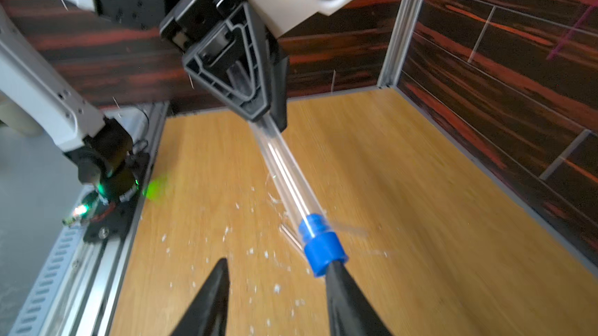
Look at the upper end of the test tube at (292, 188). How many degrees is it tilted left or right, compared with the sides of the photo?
26 deg left
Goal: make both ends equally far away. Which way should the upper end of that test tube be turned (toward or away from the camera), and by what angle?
Turn it 33 deg toward the camera
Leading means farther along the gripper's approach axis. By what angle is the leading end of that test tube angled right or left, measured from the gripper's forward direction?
22 deg left
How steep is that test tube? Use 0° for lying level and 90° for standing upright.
5 deg
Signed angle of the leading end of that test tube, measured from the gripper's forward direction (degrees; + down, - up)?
-18
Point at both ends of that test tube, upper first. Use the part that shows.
(258, 117) and (332, 270)
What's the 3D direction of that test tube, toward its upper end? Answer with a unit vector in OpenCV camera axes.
[-0.42, -0.73, 0.54]
